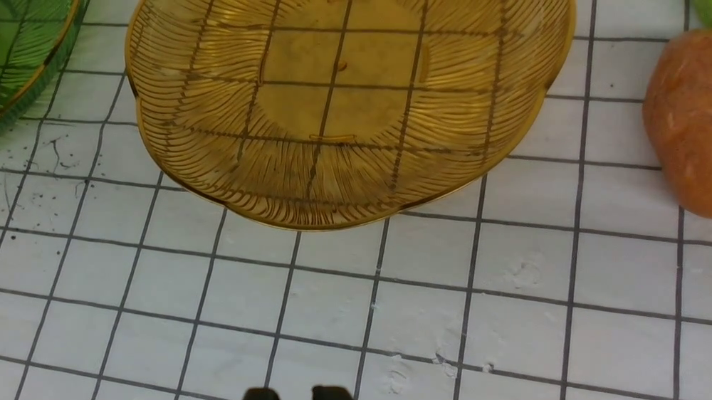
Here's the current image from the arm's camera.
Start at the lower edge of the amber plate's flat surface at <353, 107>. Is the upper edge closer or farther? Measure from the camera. Farther
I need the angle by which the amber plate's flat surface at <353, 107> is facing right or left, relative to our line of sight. Left by 8 deg
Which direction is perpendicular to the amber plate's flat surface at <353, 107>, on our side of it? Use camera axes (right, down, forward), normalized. [-0.10, -0.44, -0.89]
